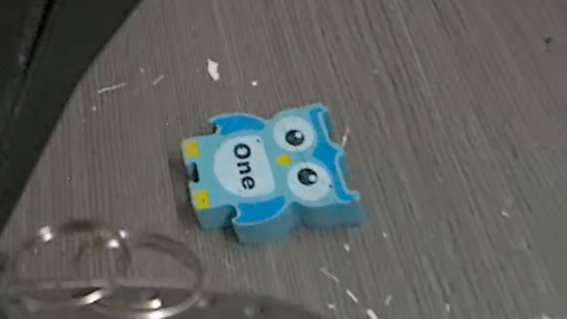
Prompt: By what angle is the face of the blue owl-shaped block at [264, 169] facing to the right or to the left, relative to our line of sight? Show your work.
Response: Normal (right, down, forward): x=-0.11, y=-0.47, z=-0.87
Result: 8° left.

